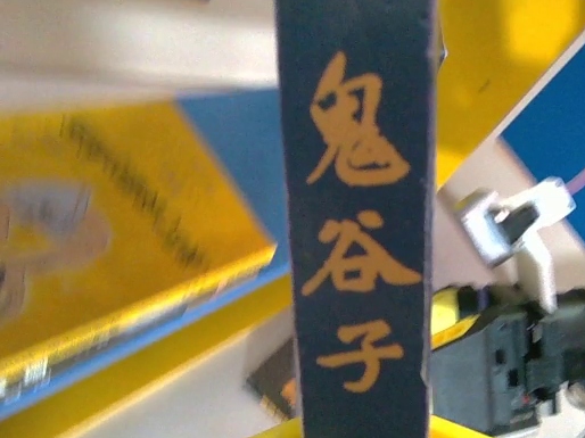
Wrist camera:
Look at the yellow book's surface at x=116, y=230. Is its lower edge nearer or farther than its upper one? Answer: nearer
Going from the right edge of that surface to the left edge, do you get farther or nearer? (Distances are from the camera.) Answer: nearer
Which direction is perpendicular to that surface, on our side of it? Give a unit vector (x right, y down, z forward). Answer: (0.41, -0.55, -0.72)
